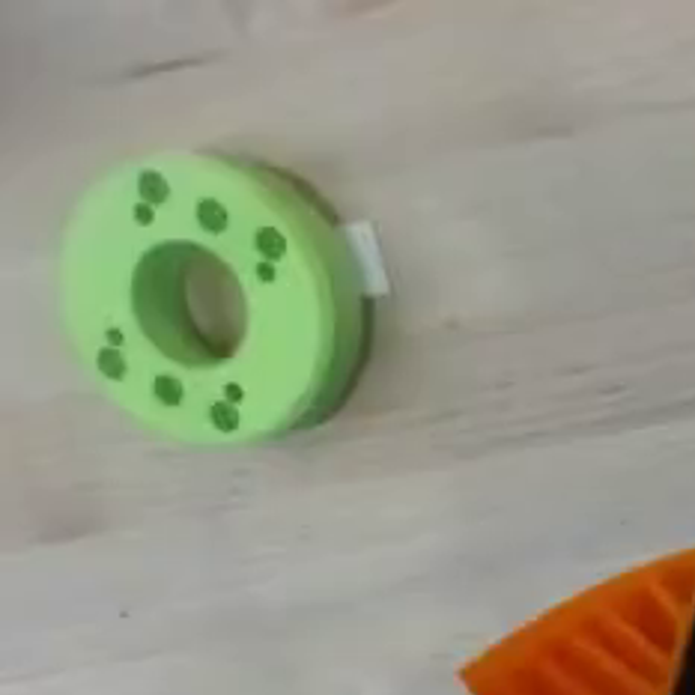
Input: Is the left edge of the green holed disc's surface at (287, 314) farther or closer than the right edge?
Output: Farther
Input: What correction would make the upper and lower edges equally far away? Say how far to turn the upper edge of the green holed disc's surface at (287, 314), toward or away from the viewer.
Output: Turn it away from the viewer by 6 degrees
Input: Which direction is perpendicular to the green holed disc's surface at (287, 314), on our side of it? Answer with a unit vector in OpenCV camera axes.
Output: (-0.57, 0.10, -0.82)
